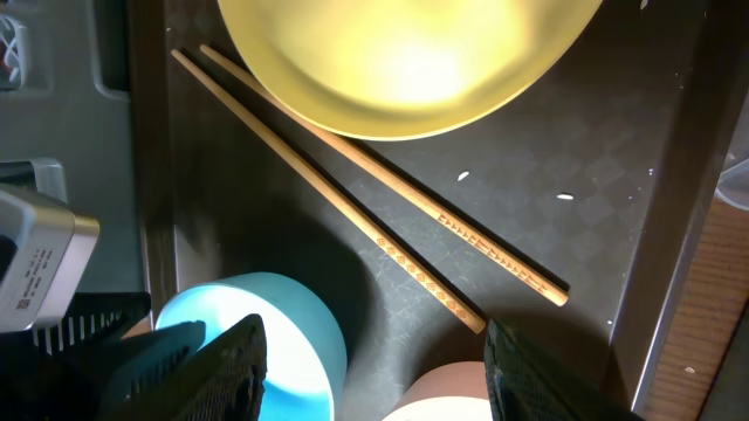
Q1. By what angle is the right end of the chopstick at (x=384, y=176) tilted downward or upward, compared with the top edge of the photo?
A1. down by 35°

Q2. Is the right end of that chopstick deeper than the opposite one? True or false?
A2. false

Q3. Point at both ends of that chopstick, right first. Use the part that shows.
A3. (x=566, y=301) and (x=199, y=48)

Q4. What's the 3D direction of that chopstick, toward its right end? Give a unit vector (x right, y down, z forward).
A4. (0.80, 0.57, -0.16)

